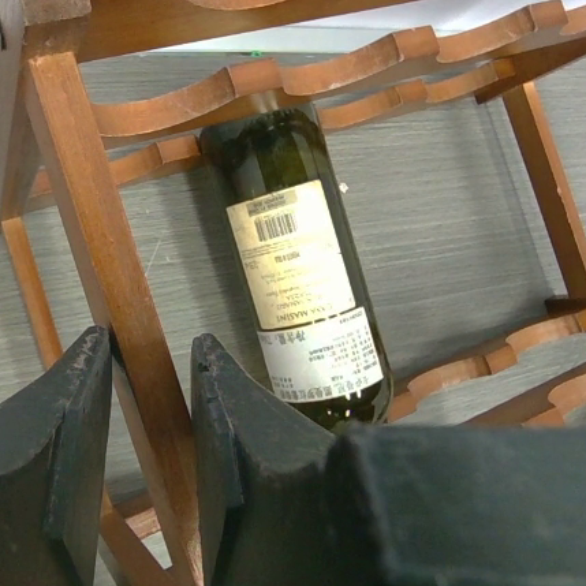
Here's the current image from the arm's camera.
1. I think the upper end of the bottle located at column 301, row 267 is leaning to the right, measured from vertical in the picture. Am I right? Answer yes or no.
No.
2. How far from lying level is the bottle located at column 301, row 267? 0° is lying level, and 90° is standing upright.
3 deg.
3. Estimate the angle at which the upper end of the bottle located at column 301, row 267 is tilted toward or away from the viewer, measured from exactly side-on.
Toward by 5 deg.
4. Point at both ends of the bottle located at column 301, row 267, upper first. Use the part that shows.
column 260, row 109 and column 343, row 430
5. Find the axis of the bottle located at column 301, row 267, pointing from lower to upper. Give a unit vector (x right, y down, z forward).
(-0.24, -0.96, -0.12)
